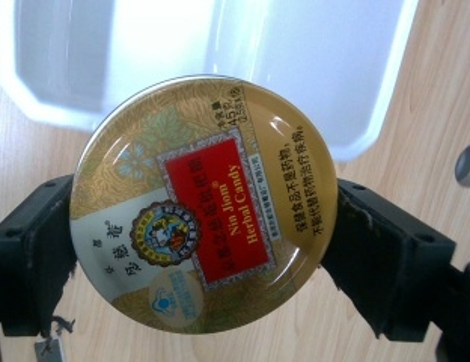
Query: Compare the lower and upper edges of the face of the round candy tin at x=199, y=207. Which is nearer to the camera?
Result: upper
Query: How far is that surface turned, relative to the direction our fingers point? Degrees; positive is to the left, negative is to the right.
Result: -3
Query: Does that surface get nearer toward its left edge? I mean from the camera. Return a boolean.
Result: true
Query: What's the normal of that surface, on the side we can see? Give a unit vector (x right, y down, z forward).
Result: [0.25, 0.22, -0.94]
